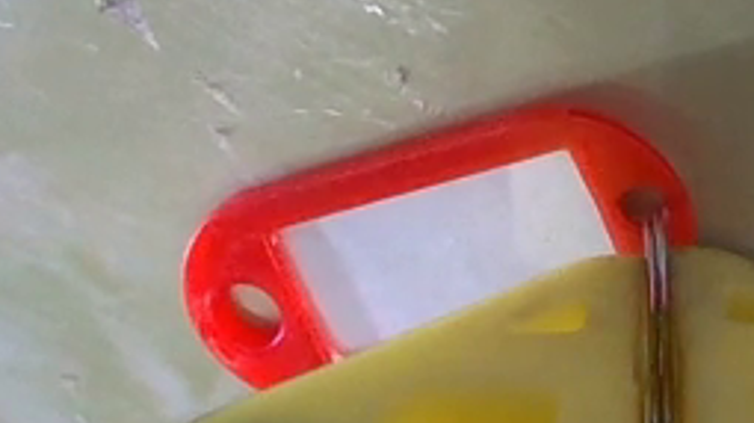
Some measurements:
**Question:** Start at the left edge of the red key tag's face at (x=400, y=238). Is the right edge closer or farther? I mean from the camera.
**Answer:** Closer.

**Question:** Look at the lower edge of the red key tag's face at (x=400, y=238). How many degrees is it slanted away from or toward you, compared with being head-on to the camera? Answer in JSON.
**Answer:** {"direction": "away", "degrees": 37}

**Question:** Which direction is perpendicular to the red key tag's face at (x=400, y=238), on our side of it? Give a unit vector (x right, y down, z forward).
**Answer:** [-0.28, 0.56, -0.78]

